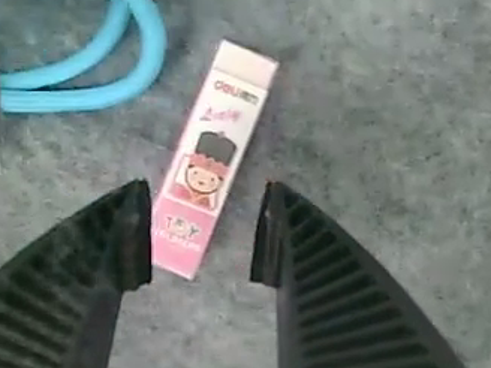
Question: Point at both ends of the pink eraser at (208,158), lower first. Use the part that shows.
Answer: (163,268) and (252,51)

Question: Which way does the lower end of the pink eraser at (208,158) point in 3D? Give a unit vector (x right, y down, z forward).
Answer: [-0.38, 0.92, 0.04]

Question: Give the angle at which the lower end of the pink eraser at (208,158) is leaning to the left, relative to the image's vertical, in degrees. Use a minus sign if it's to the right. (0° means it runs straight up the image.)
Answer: 22

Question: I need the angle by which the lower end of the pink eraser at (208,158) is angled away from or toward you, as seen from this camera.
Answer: 2° away

